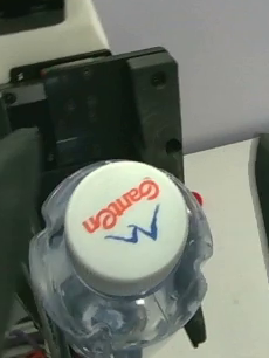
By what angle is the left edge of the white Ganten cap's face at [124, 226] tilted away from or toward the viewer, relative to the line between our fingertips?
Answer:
0°
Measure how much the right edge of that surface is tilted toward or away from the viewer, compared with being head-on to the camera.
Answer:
3° toward
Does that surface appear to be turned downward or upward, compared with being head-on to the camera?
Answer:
up
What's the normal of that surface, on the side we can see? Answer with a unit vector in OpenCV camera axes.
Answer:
(-0.04, -0.28, -0.96)
